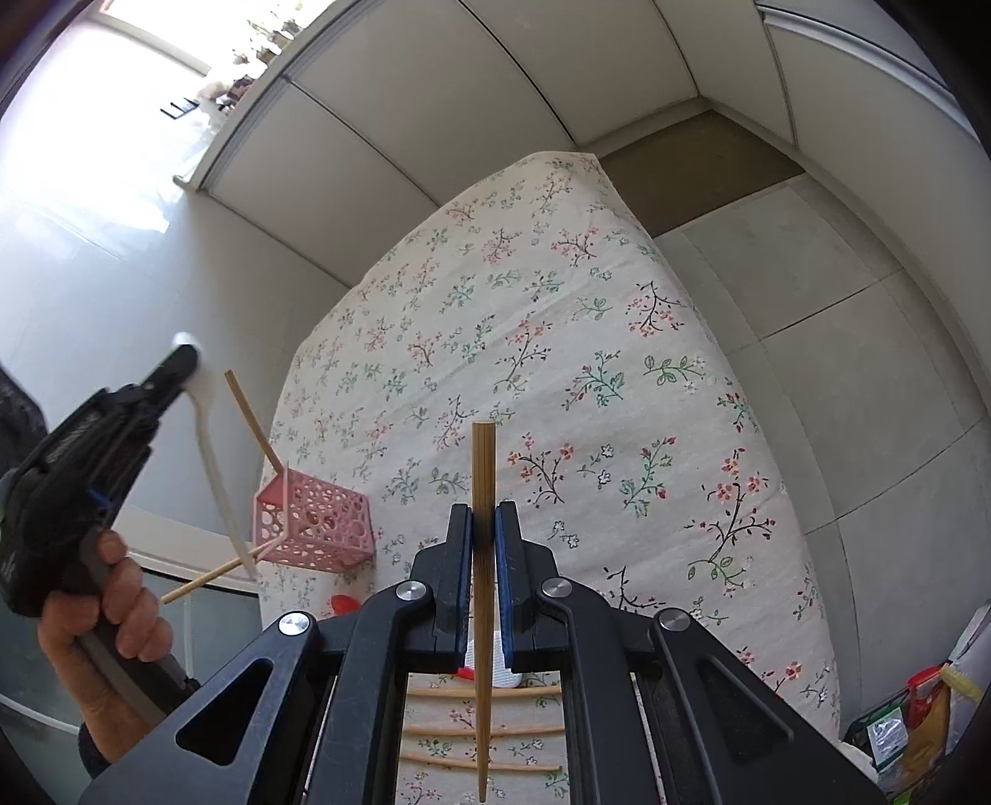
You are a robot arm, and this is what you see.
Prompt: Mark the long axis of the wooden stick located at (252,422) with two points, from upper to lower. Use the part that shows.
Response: (226,370) and (281,472)

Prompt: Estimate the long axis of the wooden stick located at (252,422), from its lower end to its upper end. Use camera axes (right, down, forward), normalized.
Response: [-0.36, -0.88, -0.32]

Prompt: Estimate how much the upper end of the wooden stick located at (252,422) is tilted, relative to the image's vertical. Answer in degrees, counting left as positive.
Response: 28

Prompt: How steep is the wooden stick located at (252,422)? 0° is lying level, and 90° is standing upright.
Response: 50°.

